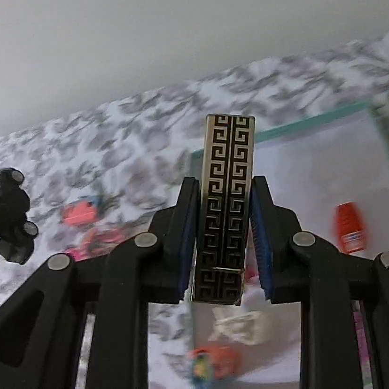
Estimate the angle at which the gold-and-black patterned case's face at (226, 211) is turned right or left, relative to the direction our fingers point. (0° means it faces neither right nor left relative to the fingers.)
Left by 3°
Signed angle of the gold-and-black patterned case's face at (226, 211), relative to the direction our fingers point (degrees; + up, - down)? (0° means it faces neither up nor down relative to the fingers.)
36
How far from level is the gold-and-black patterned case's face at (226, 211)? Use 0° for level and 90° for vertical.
29°
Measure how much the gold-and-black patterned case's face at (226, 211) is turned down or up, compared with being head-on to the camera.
Up by 1°
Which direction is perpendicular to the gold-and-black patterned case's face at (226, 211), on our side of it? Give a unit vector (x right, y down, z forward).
x=-0.12, y=-0.07, z=-0.99
